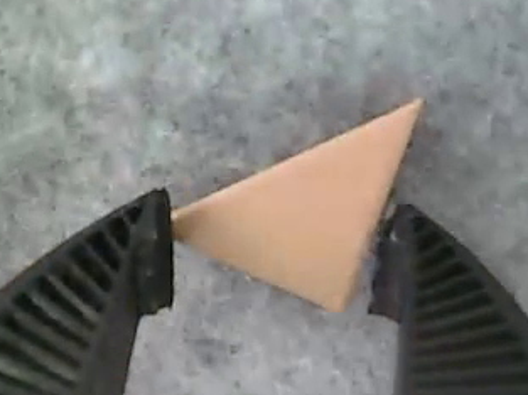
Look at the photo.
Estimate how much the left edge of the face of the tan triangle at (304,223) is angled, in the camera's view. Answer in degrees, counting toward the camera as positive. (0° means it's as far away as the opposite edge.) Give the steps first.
Normal (right, down, forward): (-0.16, 0.12, -0.98)
Result: -6

